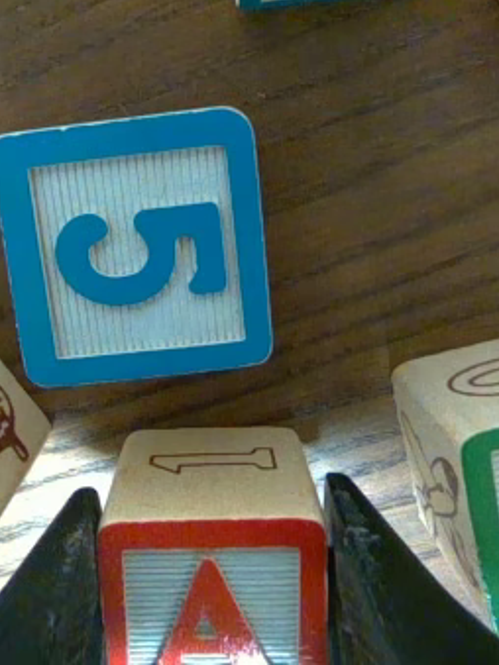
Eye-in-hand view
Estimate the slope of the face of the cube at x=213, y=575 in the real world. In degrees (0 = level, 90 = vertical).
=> 6 degrees.
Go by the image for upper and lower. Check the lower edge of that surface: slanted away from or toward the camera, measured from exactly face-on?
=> Away.
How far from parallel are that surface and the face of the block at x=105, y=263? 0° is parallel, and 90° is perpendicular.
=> 6 degrees.
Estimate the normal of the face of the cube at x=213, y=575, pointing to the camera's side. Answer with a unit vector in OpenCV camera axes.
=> (0.05, 0.13, -0.99)
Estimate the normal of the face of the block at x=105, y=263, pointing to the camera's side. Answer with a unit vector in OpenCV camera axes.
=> (0.06, 0.24, -0.97)
